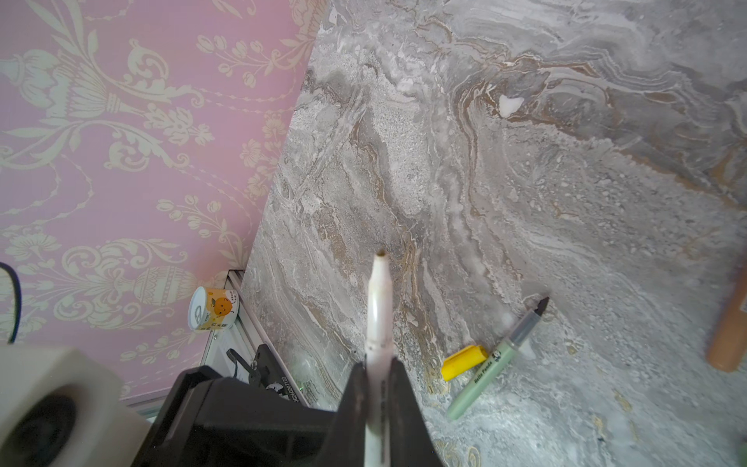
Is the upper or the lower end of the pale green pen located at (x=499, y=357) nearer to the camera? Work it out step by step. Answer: Ends: upper (x=549, y=298); lower (x=449, y=418)
Axis, lower to upper (right, down, forward): (0.49, -0.82, -0.30)
Result: The upper end
